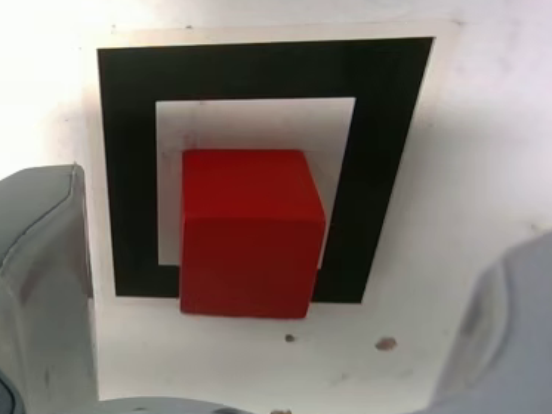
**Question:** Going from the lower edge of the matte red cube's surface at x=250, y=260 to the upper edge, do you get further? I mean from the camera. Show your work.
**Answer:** Normal (right, down, forward): [0.13, 0.57, -0.81]
Result: no

